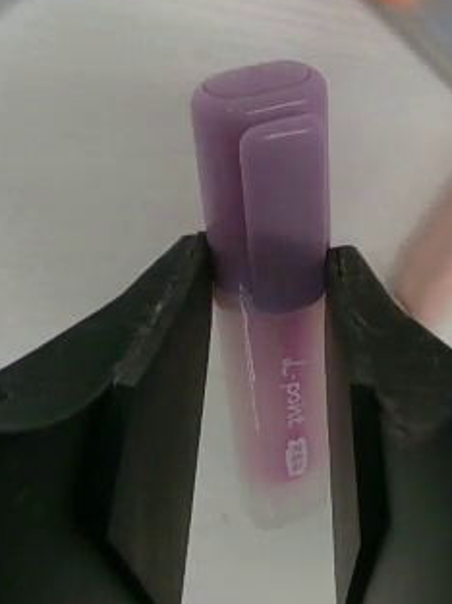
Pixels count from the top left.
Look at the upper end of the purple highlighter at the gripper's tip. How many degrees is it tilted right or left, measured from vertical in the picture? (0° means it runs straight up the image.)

3° left

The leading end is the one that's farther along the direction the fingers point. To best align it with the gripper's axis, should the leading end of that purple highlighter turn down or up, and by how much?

turn it 73° down

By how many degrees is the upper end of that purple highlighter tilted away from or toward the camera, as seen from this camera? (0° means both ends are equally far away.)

46° toward the camera

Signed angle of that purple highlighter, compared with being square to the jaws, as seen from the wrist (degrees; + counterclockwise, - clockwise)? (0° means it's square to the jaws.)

2

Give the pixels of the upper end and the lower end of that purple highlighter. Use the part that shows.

column 256, row 63 and column 284, row 524

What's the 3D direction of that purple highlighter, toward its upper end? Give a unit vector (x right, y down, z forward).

x=-0.08, y=-0.73, z=-0.68

